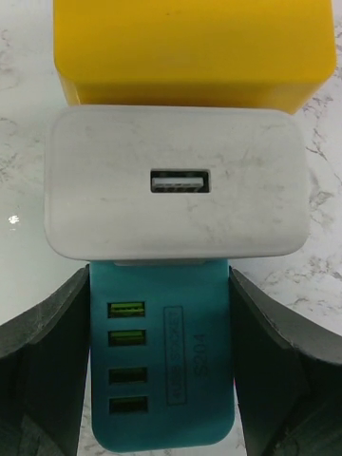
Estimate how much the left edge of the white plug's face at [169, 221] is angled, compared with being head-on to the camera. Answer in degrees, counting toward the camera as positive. 6
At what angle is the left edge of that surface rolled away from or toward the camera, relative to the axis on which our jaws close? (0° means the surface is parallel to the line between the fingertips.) toward the camera by 6 degrees
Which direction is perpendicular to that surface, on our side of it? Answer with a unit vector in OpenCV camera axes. [0.11, -0.09, -0.99]
